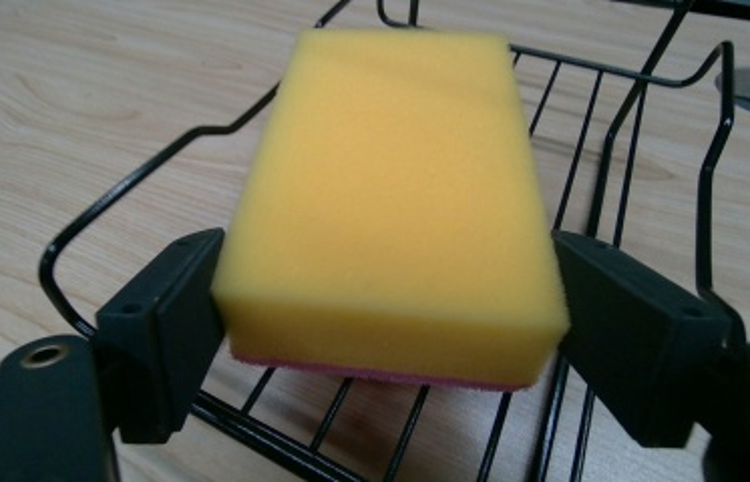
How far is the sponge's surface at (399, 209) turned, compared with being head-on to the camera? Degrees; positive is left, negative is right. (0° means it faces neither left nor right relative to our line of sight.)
-7

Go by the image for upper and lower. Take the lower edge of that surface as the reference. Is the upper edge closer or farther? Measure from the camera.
Farther

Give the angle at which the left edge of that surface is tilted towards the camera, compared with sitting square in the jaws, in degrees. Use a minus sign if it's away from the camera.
-1

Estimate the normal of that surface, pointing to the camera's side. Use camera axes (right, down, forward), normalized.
(0.05, -0.56, -0.83)

